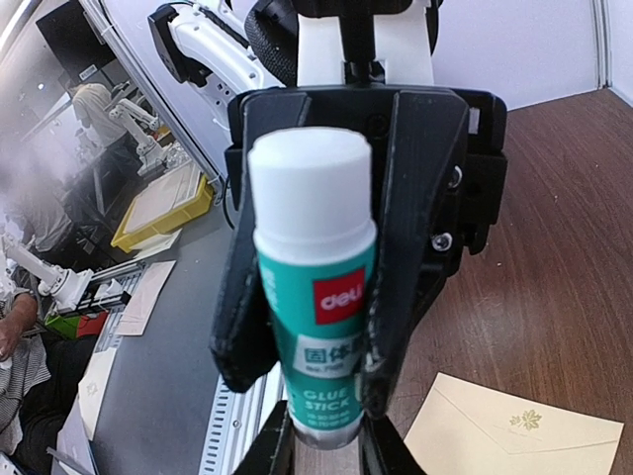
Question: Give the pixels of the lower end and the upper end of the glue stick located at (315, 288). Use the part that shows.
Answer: (329, 449) and (304, 127)

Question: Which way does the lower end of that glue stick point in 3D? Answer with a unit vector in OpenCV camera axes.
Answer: (0.06, 0.90, 0.44)

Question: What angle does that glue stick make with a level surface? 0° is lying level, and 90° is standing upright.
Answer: 62°

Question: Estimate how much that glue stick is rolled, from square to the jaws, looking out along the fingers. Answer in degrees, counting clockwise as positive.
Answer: -2

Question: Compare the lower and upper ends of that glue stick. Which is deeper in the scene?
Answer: Lower

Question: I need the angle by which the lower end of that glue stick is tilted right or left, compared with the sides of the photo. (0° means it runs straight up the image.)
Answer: Right by 4°

